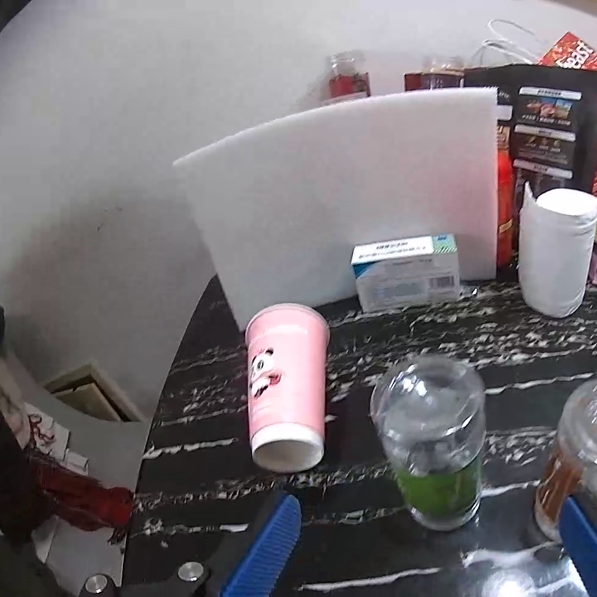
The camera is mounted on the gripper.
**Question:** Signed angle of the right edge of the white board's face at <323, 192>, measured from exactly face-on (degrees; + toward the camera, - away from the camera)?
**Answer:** 6

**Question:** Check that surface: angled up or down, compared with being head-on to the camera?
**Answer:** Down

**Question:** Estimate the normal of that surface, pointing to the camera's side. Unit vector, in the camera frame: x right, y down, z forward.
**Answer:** x=-0.12, y=0.60, z=-0.79

